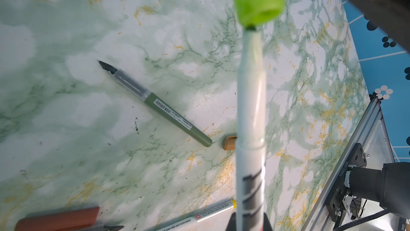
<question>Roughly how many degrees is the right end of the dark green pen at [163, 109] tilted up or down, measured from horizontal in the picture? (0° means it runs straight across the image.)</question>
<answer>37 deg down</answer>
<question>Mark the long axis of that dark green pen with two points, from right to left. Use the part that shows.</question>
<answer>[211, 145] and [99, 60]</answer>
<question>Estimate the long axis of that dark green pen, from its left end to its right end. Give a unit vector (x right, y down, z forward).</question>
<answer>x=0.76, y=0.61, z=0.21</answer>
